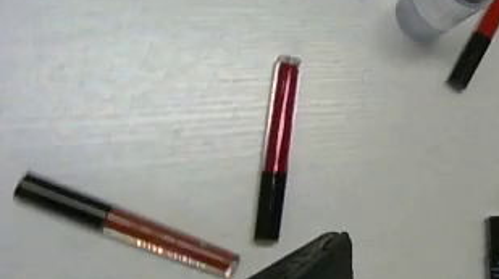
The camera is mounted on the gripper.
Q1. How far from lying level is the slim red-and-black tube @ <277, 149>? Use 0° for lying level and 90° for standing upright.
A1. 3°

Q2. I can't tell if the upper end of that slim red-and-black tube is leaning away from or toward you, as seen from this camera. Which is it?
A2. away from me

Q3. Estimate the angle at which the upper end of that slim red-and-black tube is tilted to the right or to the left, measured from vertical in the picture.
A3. to the right by 7°

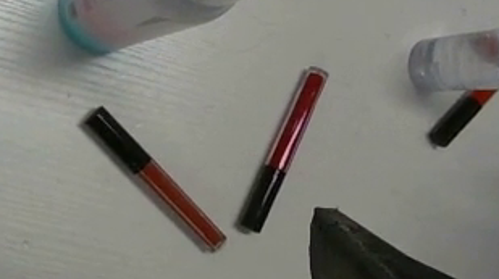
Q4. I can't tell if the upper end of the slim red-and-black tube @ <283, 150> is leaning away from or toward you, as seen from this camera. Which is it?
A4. away from me

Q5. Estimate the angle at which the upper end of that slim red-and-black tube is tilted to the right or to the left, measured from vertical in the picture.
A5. to the right by 24°

